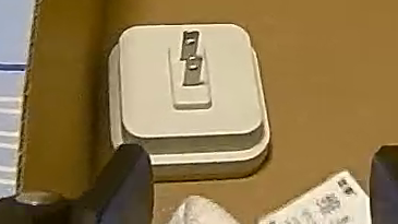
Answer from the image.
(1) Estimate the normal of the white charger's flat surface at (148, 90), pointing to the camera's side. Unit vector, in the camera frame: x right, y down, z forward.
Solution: x=0.09, y=-0.51, z=-0.85
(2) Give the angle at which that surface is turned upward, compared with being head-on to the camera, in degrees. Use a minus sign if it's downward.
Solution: 32
